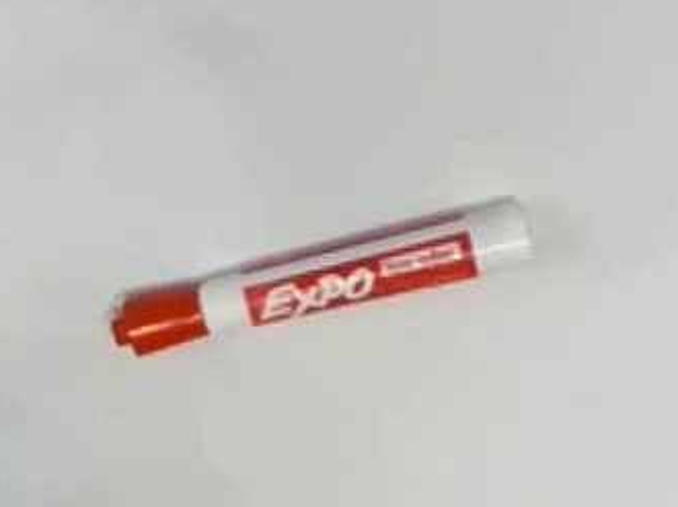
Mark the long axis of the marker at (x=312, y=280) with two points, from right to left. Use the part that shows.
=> (x=528, y=225) and (x=112, y=331)
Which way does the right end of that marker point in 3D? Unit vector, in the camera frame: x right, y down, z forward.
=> [0.97, -0.25, -0.05]
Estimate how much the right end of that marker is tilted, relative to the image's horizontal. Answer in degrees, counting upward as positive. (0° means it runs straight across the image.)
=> 14
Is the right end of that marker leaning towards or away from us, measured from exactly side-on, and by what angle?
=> 4 deg towards.
